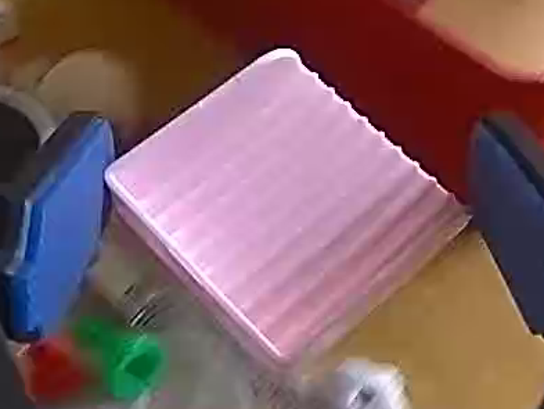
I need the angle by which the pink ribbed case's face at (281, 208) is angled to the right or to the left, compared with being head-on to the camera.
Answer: to the right by 5 degrees
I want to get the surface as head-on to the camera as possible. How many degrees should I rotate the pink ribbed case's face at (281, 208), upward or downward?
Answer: turn it downward by 30 degrees
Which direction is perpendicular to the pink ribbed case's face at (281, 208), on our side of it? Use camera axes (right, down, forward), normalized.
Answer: x=0.07, y=-0.51, z=-0.86
